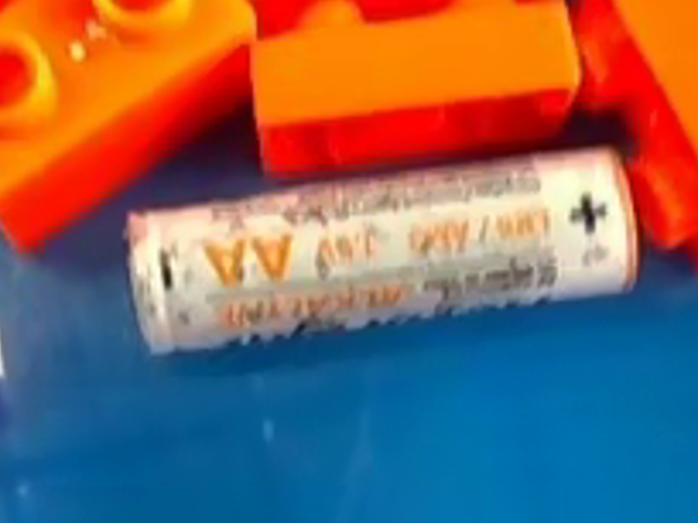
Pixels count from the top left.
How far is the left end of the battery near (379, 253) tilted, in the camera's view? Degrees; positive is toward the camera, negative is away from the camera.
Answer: 7
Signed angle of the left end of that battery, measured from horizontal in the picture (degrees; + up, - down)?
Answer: -9
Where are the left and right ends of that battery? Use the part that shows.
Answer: (130, 290) and (636, 213)
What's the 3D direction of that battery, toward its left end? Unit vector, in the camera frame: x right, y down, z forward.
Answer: x=-0.98, y=0.15, z=-0.10
